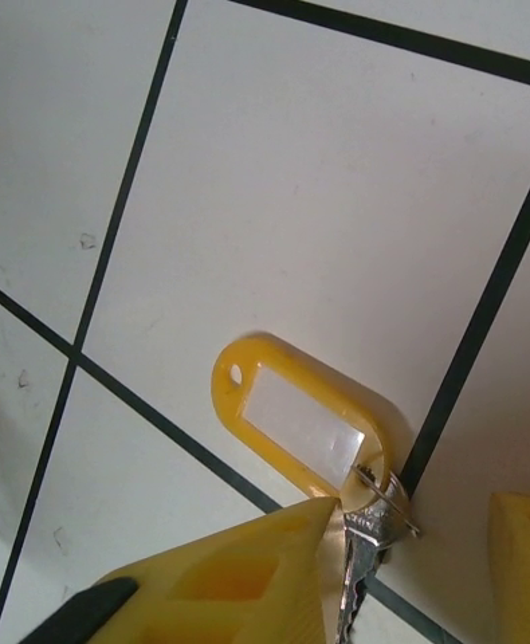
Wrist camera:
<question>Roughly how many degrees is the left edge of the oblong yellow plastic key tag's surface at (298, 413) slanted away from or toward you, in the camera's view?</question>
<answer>37° away</answer>
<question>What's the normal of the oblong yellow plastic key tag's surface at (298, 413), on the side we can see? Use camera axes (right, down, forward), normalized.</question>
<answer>[-0.65, -0.02, -0.76]</answer>
